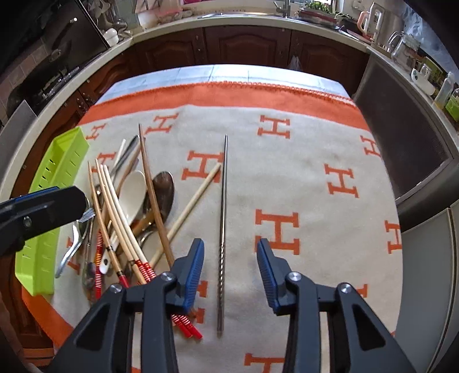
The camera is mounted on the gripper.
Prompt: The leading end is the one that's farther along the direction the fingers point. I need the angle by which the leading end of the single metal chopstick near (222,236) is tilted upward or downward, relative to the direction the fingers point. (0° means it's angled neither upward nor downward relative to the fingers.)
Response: 50° up.

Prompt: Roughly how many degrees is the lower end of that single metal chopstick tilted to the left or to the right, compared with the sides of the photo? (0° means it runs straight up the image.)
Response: 2° left.

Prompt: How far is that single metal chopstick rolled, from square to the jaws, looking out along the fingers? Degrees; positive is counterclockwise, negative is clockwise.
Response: -1

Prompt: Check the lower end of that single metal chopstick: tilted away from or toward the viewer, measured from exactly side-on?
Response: Toward.

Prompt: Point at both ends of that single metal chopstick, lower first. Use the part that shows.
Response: (220,337) and (226,134)

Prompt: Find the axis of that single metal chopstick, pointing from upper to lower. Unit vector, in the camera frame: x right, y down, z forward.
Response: [-0.02, 0.88, -0.48]

